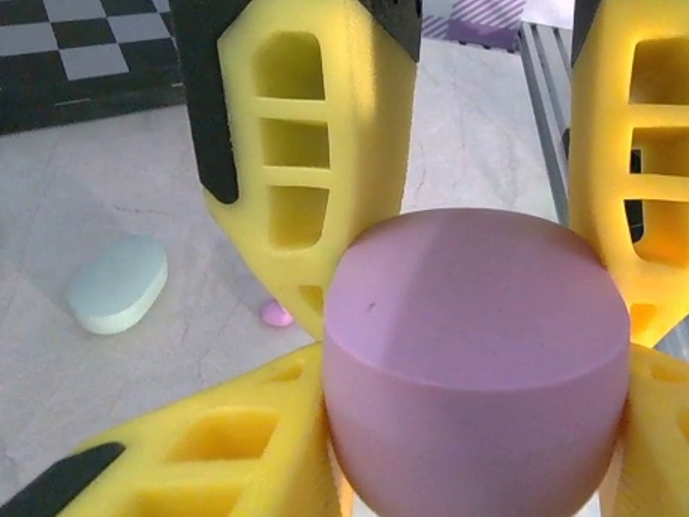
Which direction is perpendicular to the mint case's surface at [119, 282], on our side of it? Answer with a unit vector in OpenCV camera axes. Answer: [0.12, -0.59, -0.80]
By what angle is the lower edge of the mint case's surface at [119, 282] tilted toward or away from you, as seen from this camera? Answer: toward by 35°
